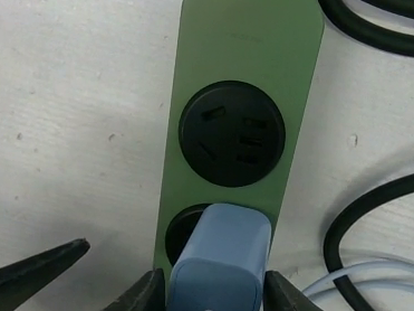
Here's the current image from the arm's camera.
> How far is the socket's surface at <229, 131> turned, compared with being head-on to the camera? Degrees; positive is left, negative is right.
7
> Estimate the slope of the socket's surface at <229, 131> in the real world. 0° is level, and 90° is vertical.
1 deg
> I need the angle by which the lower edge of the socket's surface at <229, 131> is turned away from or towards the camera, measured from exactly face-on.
12 deg away
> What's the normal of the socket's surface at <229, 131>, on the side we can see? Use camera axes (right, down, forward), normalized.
x=-0.16, y=0.27, z=-0.95
